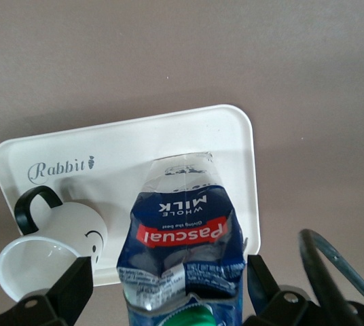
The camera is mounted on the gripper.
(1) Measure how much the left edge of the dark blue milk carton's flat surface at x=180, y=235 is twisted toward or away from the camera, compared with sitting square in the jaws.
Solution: away by 4 degrees
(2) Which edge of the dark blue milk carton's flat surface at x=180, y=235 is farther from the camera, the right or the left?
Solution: left
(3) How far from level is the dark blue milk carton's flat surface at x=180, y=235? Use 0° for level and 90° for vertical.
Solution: 86 degrees
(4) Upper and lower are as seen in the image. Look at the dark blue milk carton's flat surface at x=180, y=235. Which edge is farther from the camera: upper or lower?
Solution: upper
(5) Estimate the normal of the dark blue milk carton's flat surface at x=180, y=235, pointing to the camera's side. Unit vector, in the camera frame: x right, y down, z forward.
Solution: [-0.08, -0.92, -0.38]
